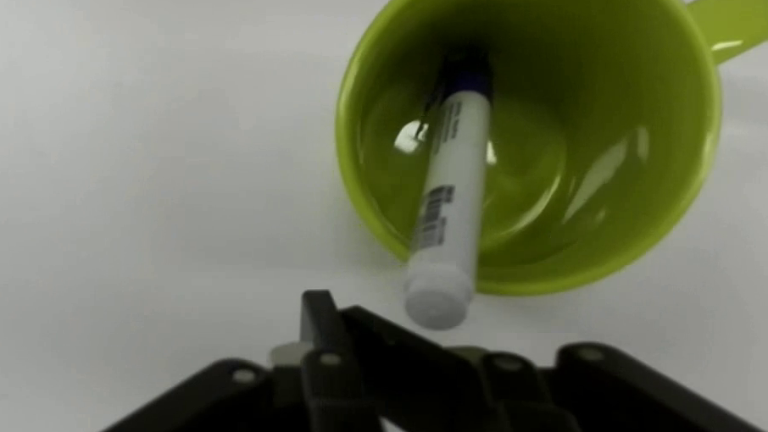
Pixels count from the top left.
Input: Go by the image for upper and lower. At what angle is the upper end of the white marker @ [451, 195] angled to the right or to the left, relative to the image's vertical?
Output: to the right by 8 degrees
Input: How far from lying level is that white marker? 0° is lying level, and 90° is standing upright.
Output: 48 degrees
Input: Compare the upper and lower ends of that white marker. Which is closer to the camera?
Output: the lower end
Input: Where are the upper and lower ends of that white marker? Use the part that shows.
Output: [471, 53] and [433, 329]
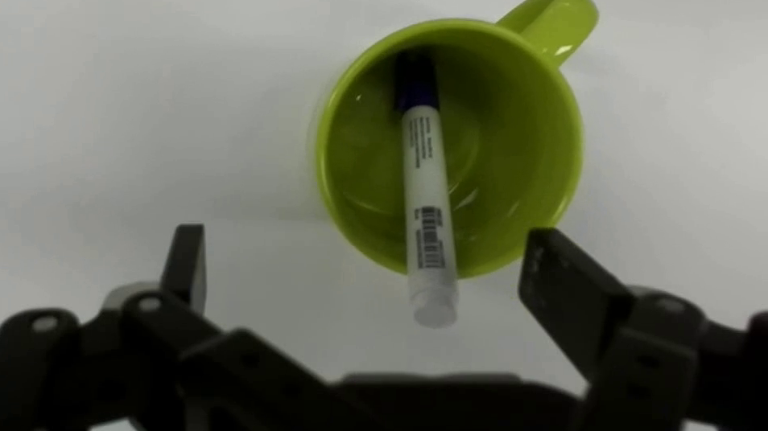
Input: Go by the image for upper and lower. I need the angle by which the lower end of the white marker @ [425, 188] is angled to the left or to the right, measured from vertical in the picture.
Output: to the right by 5 degrees
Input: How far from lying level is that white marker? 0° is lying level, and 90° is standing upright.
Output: 52 degrees
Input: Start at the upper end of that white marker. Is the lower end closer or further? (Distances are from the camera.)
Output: closer
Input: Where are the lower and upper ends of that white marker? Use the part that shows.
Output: [436, 327] and [414, 51]
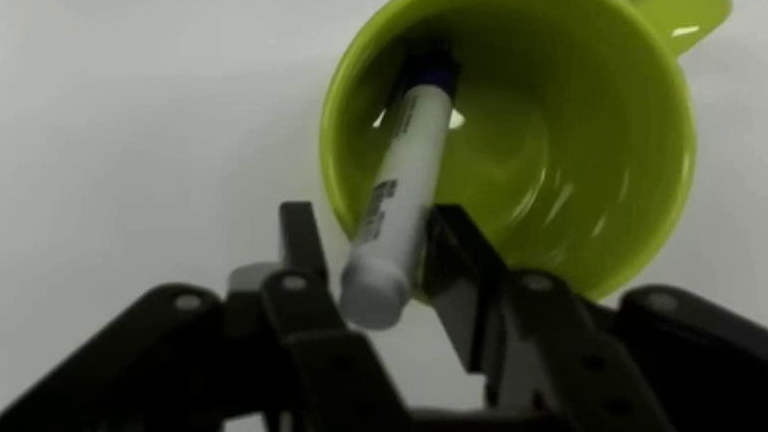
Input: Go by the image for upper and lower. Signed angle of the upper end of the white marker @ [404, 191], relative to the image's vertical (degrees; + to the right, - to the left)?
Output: 15
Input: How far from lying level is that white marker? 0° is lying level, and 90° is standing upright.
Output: 53 degrees
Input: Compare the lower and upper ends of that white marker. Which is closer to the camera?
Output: the lower end
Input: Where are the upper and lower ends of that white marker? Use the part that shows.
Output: [441, 52] and [368, 328]
